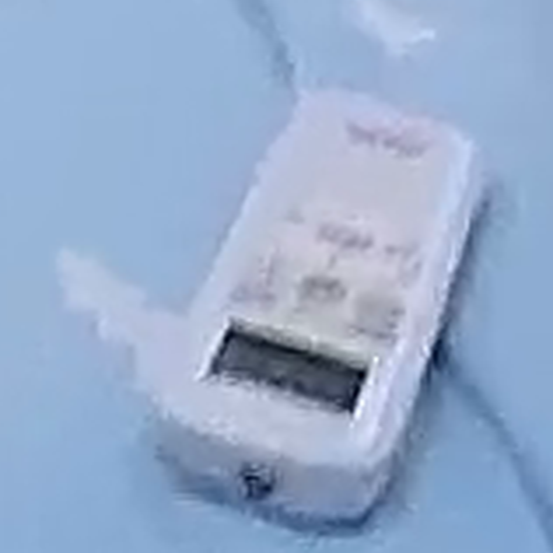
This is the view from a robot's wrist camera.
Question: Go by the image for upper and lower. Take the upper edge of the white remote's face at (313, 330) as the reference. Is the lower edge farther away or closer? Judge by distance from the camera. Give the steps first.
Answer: Normal (right, down, forward): x=0.20, y=-0.87, z=-0.46
Result: closer

